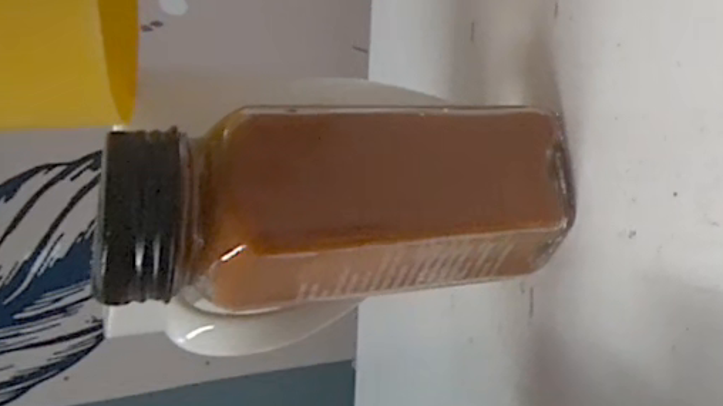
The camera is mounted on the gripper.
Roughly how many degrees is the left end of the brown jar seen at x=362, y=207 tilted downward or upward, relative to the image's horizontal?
Downward by 4 deg
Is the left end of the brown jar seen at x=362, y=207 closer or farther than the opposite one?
Closer
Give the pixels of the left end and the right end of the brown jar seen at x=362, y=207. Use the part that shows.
x=95, y=227 and x=572, y=191
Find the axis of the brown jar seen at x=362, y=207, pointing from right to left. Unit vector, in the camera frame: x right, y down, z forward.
[-0.99, 0.03, -0.14]
